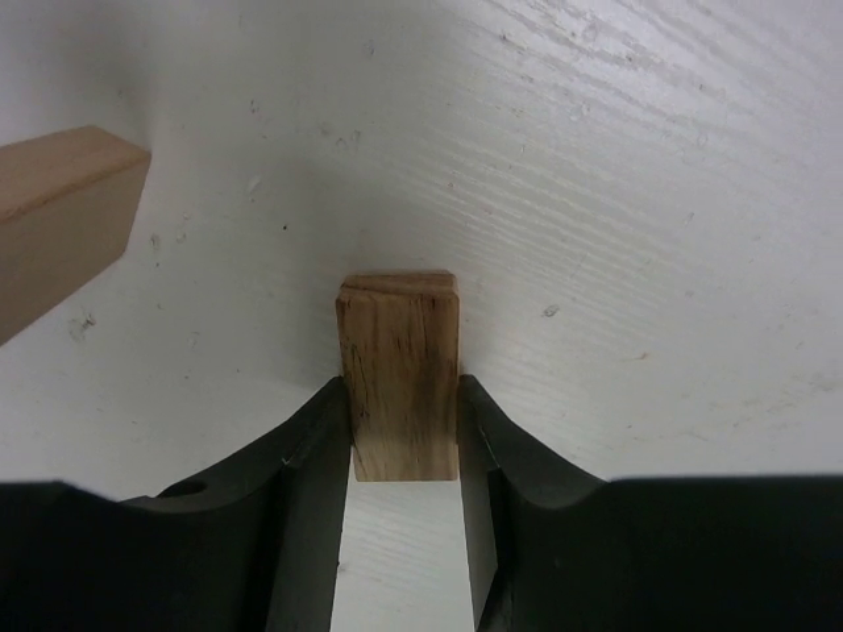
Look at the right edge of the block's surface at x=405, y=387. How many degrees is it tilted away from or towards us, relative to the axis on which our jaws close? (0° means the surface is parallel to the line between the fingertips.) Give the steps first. Normal (right, down, forward): (0.01, 0.46, -0.89)
Line between the fingertips: (1.00, -0.01, -0.01)
Result: 1° away
